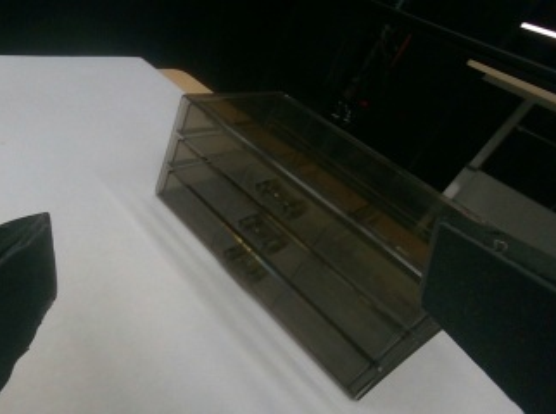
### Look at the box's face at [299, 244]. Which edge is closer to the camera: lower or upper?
upper

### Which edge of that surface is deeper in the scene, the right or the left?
left

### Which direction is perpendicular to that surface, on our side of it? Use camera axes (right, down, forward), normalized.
[-0.57, 0.21, -0.79]

